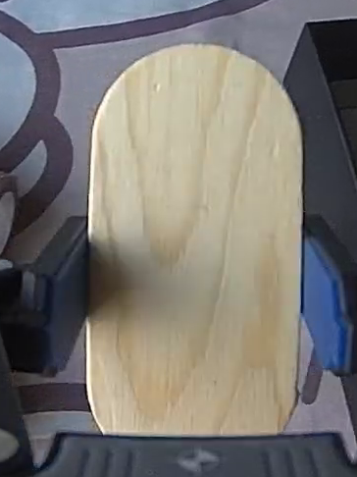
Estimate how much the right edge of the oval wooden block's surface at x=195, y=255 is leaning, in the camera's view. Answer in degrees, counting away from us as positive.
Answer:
-1
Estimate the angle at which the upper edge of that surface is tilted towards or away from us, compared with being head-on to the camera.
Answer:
towards us by 5°
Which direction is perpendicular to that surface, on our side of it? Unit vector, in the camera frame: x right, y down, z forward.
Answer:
x=-0.05, y=0.07, z=-1.00
